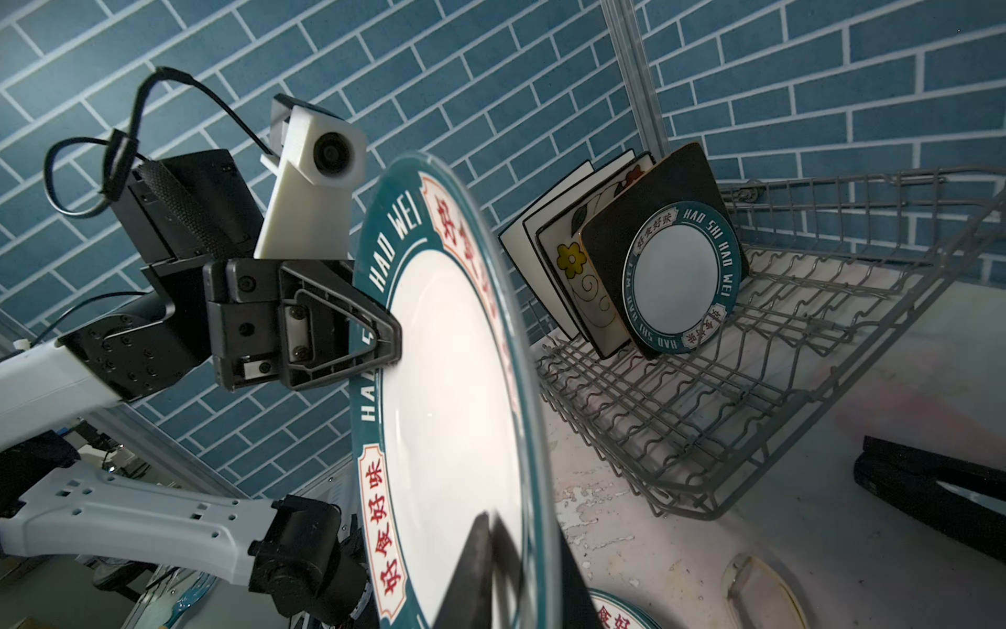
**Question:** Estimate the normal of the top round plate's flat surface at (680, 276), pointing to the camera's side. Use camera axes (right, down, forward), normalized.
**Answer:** x=0.16, y=0.18, z=-0.97

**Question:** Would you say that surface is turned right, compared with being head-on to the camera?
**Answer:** yes

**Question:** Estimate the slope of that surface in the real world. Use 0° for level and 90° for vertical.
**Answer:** 79 degrees

